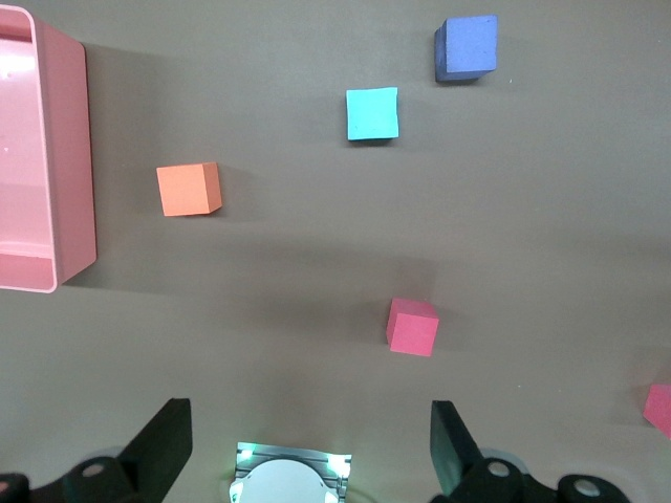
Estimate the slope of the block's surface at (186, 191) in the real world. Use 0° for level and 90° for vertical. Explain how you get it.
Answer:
Normal (right, down, forward): [0.01, 0.25, -0.97]
Up: [-0.01, 0.25, -0.97]
Result: 1°
